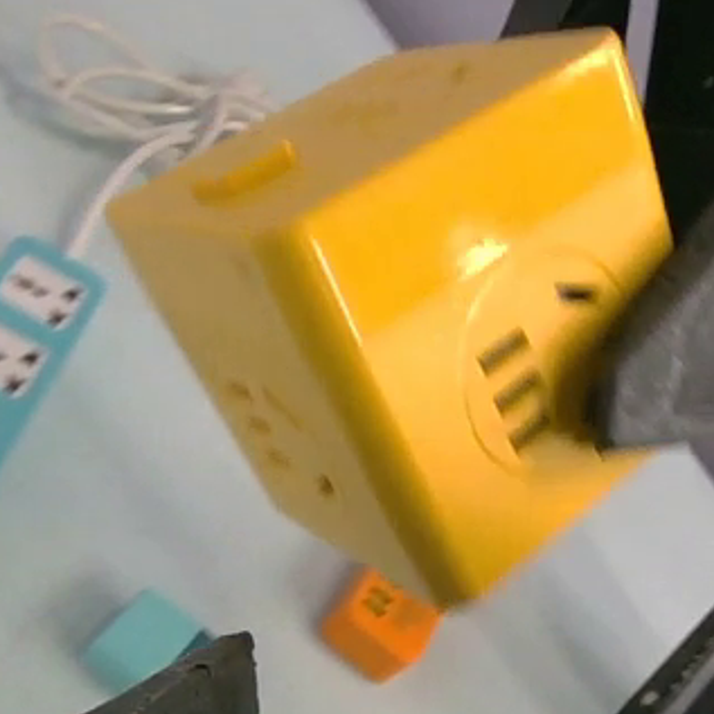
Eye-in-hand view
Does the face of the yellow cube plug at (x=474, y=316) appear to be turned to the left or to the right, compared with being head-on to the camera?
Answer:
To the right.
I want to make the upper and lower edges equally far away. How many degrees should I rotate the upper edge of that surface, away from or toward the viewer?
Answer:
Turn it 5° away from the viewer.
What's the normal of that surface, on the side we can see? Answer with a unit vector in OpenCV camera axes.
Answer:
(0.46, 0.10, -0.88)
